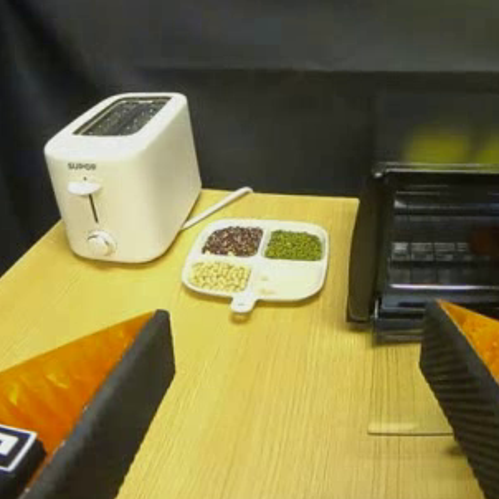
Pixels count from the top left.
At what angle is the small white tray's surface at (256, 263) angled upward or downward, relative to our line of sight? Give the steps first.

Normal (right, down, forward): x=-0.03, y=-0.76, z=-0.65
Result: 48° upward.

